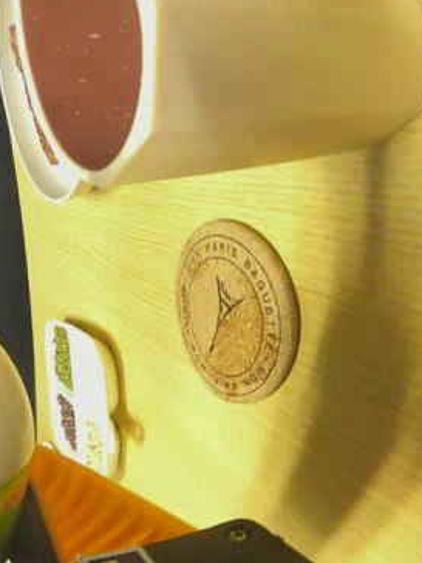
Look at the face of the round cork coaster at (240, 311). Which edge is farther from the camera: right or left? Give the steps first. Normal (right, down, forward): [-0.77, 0.23, -0.60]
Result: The left edge.
